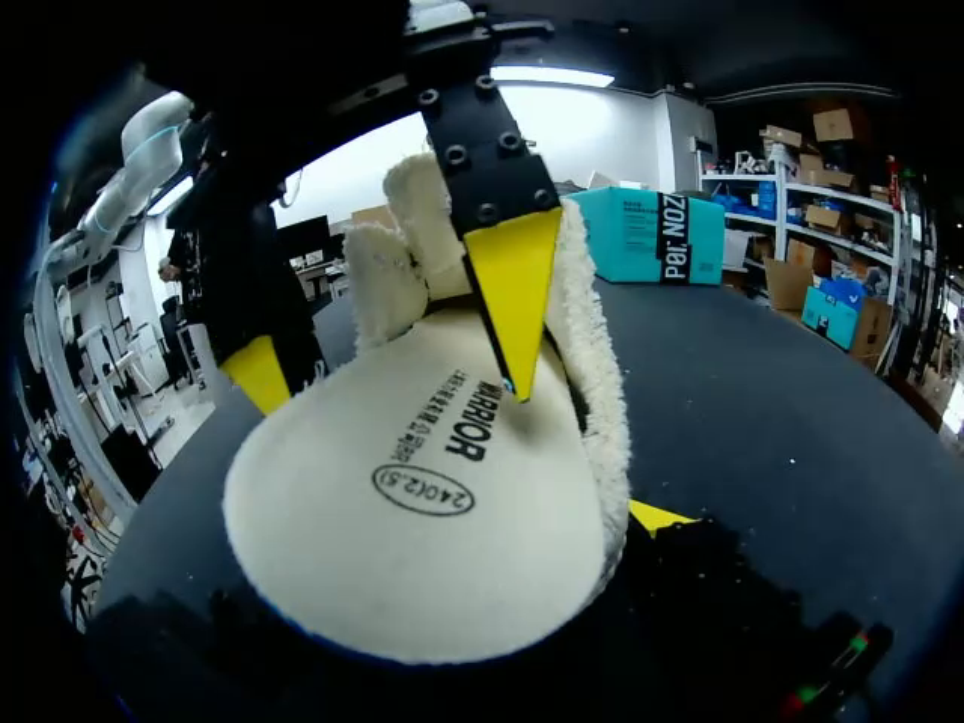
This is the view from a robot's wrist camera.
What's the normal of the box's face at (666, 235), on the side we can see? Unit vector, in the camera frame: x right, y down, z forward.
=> (0.04, 0.45, -0.89)
